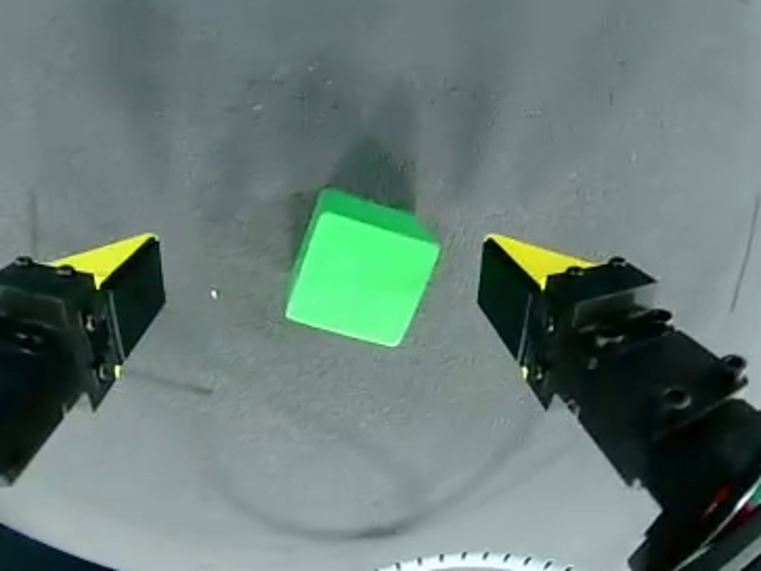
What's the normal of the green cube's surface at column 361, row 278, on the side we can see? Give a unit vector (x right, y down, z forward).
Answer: (0.11, 0.40, -0.91)
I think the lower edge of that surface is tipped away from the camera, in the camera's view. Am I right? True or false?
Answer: true
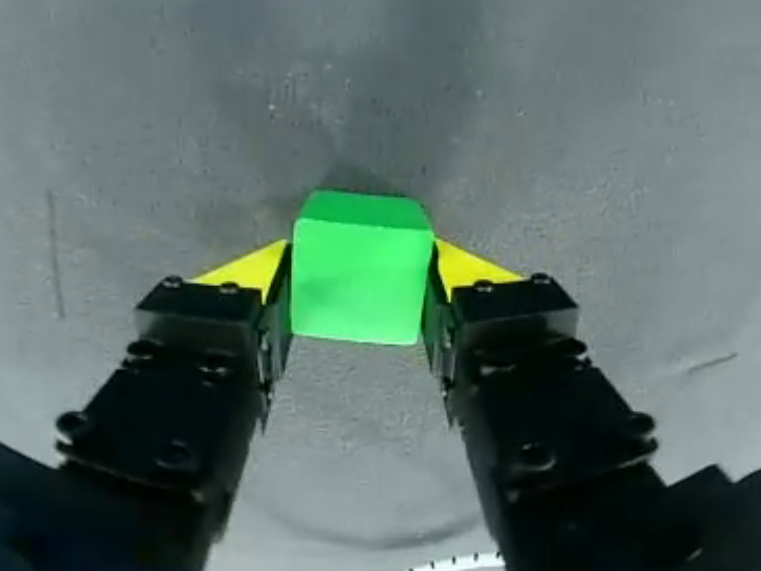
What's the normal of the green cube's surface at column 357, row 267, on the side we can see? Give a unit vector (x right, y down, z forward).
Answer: (0.02, 0.53, -0.85)
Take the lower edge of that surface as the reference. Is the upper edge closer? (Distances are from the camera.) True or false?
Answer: true
